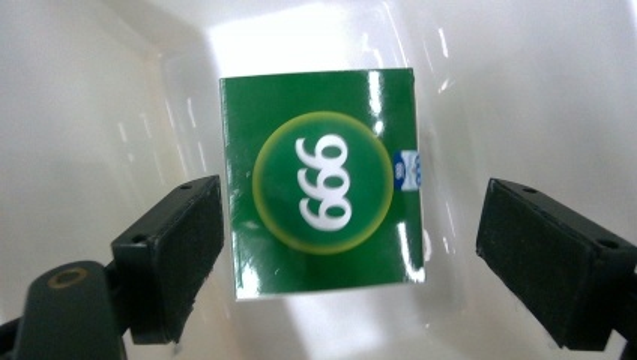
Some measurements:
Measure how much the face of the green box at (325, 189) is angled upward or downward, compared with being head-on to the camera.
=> 3° down.
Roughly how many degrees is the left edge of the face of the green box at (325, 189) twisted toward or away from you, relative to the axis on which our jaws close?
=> 2° toward.
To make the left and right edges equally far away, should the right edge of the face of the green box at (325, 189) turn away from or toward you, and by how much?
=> Turn it 4° toward me.
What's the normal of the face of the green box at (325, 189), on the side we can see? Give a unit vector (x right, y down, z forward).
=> x=0.04, y=0.02, z=-1.00
